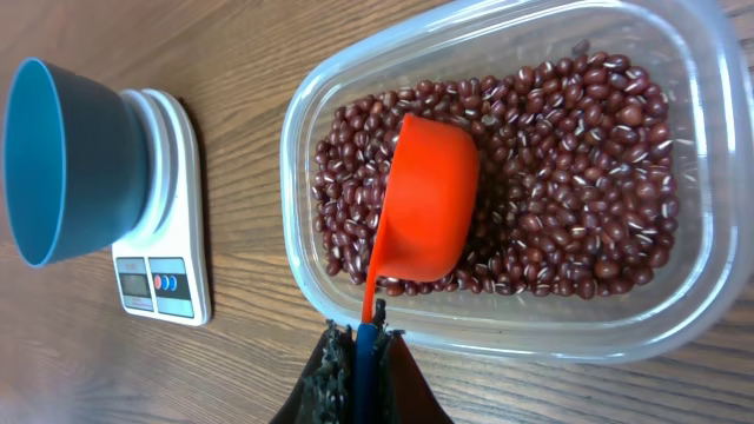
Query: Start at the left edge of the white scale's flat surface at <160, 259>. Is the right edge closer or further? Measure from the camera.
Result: closer
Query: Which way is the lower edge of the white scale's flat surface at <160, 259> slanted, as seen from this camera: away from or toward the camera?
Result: away
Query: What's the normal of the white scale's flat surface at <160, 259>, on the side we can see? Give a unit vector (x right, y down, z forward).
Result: x=-0.55, y=0.11, z=-0.83
